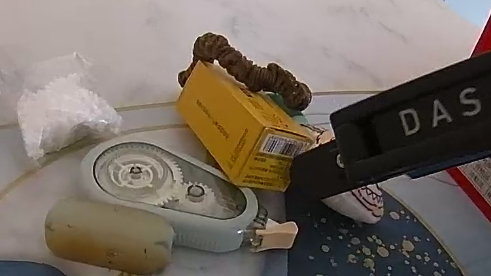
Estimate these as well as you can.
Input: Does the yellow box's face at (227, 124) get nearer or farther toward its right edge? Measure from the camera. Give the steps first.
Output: Normal (right, down, forward): (-0.73, -0.18, -0.66)
Result: nearer
